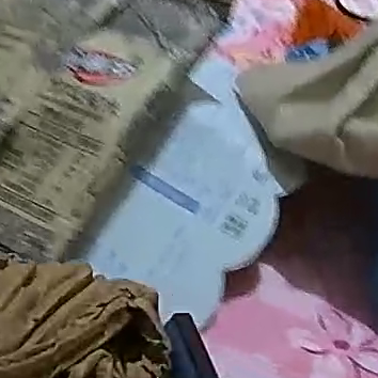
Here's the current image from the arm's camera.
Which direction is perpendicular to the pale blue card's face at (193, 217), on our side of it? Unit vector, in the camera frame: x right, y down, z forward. [0.13, -0.35, -0.93]
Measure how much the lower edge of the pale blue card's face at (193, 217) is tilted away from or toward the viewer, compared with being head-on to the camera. 18° toward
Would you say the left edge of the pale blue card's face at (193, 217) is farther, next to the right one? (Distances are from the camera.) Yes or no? no
